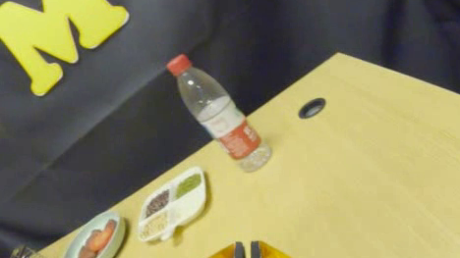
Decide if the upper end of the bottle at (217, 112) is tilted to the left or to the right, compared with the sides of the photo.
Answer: left
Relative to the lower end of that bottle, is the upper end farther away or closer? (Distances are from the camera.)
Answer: closer
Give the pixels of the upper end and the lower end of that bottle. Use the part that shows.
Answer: (173, 59) and (262, 165)
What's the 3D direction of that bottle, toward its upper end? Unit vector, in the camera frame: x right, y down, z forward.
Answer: (-0.57, -0.76, -0.31)
